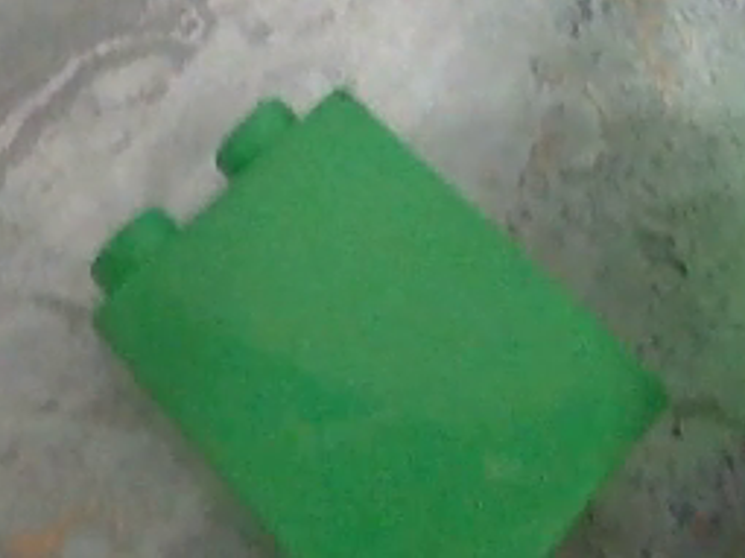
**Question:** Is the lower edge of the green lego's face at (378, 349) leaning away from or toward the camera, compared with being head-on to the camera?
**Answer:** toward

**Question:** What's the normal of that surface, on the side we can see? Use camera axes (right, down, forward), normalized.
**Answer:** (0.07, -0.22, -0.97)

